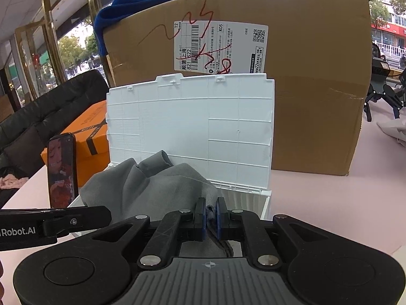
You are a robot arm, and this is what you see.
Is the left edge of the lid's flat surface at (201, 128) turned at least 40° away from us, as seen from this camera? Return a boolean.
false
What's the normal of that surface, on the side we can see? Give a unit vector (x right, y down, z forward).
(-0.44, 0.20, -0.87)
